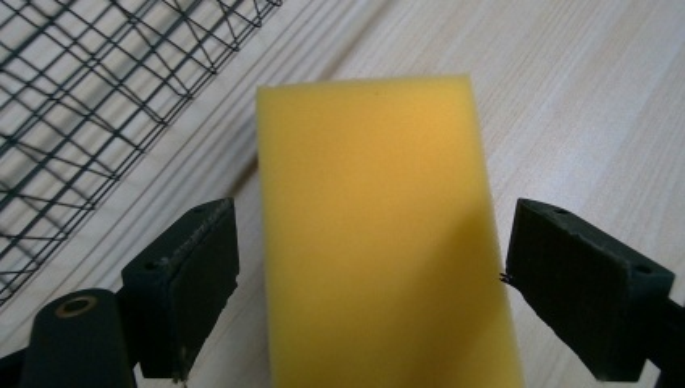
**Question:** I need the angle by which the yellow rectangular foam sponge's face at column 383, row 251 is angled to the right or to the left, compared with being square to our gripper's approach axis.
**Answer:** 4° right

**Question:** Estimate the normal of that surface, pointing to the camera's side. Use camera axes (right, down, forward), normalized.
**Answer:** x=0.06, y=-0.17, z=-0.98

